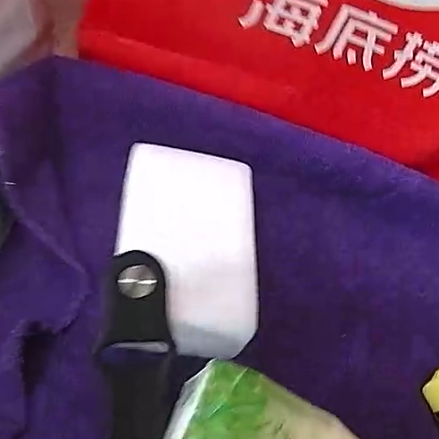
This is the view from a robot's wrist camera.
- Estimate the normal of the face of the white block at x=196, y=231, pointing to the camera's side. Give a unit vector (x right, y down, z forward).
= [0.30, -0.58, -0.75]
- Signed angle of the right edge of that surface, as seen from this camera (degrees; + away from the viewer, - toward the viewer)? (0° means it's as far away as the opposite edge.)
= 19
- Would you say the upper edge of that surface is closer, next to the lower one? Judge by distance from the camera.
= Nope
